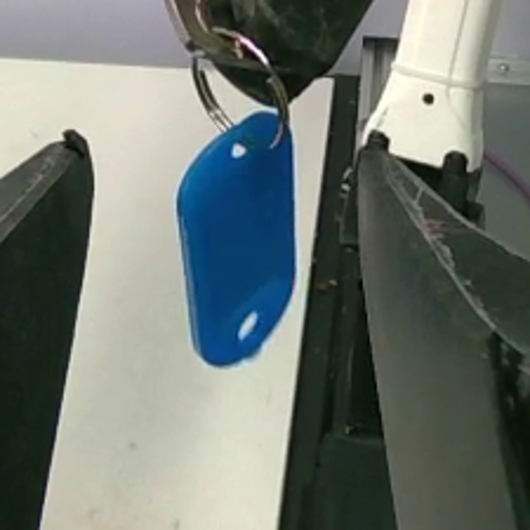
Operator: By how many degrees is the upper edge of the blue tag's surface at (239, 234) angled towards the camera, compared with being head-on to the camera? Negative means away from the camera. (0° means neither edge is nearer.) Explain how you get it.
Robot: Normal (right, down, forward): [0.43, 0.45, -0.78]
Result: 28
